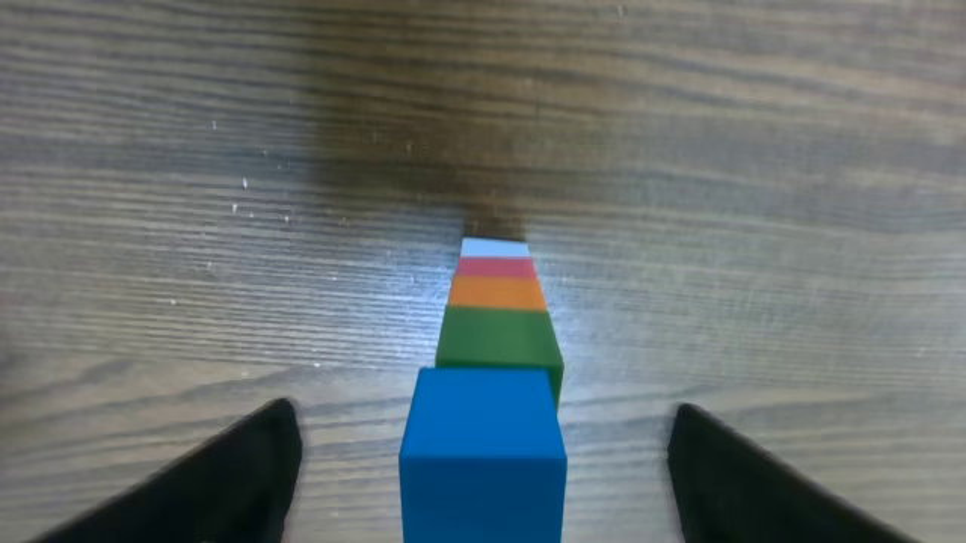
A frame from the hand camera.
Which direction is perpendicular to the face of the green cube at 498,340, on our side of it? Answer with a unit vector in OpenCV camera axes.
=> [0.01, -0.93, -0.37]
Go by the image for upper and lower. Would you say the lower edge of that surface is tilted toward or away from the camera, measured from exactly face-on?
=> toward the camera
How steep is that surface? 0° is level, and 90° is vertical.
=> 86 deg
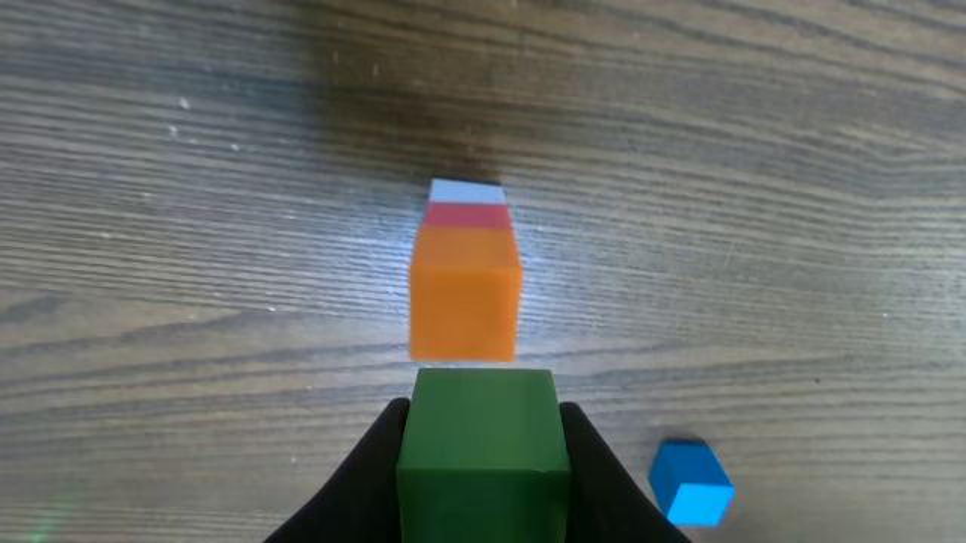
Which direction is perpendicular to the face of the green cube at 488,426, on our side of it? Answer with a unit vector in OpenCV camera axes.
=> [0.02, -0.86, -0.50]
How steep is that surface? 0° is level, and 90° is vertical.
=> 84 deg
